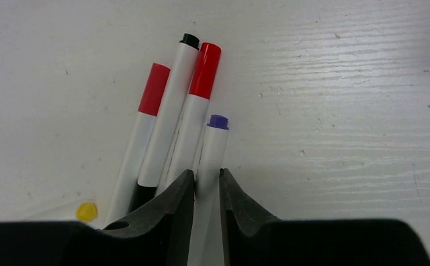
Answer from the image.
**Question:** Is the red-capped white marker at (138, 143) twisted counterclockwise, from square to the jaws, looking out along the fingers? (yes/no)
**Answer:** No.

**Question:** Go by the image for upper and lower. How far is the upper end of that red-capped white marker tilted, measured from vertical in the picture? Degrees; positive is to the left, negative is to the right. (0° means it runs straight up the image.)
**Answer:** -16

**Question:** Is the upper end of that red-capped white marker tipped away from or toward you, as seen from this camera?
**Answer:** Toward.

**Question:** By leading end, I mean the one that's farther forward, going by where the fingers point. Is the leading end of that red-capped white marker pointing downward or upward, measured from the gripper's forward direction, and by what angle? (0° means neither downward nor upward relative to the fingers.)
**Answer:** Up by 47°.

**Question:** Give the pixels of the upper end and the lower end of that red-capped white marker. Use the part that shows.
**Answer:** (161, 64) and (114, 226)

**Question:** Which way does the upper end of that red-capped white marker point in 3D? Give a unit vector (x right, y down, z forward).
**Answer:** [0.31, -0.95, -0.10]

